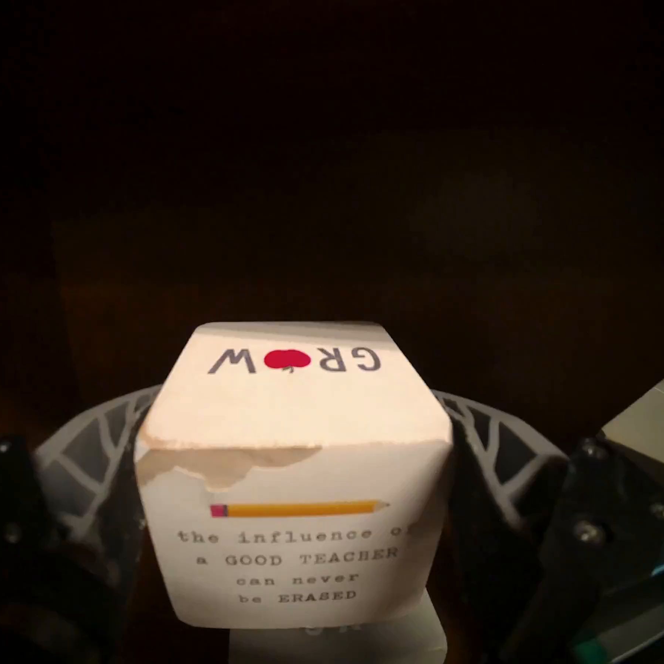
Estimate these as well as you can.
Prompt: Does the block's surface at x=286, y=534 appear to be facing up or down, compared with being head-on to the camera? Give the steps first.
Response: Normal (right, down, forward): x=0.14, y=0.35, z=-0.93
Result: down

